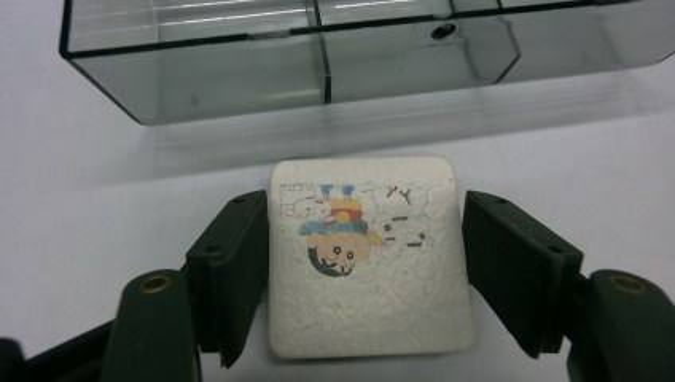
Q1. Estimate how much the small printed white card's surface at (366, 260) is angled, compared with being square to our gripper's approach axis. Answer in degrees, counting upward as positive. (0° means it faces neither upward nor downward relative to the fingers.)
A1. 32

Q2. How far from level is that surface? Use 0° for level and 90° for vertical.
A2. 3 deg

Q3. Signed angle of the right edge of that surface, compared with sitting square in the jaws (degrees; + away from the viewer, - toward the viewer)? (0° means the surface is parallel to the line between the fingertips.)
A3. 1

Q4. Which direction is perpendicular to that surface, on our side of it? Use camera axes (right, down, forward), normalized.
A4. x=0.01, y=-0.25, z=-0.97

